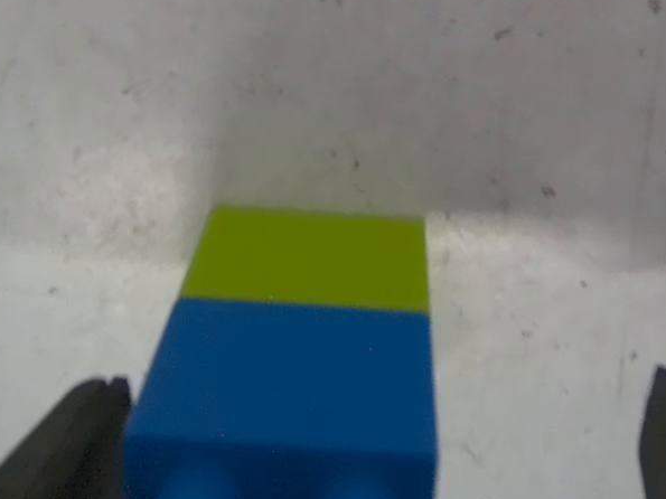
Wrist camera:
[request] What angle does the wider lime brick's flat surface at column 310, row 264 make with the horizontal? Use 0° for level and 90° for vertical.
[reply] 89 degrees
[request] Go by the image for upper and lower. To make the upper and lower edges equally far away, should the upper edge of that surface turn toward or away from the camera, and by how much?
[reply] turn it 52 degrees toward the camera
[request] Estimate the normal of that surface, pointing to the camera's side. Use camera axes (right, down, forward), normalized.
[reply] (0.05, -0.80, -0.59)
